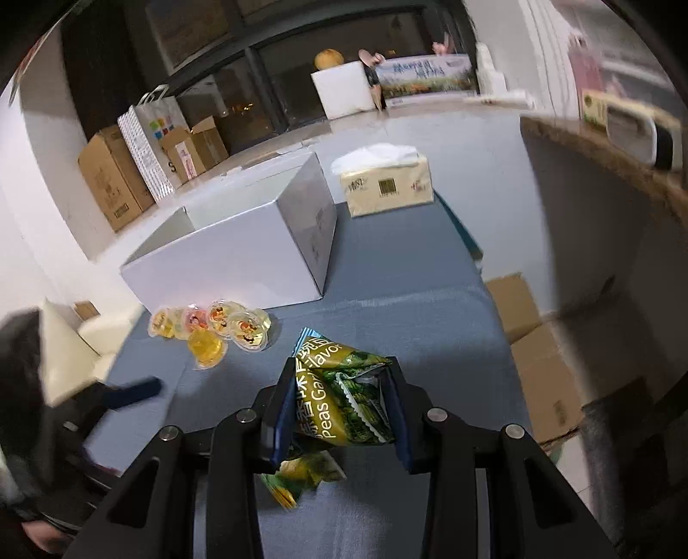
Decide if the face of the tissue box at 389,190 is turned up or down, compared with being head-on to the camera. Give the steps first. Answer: Normal (right, down, forward): x=-0.05, y=0.67, z=-0.74
Result: Down.
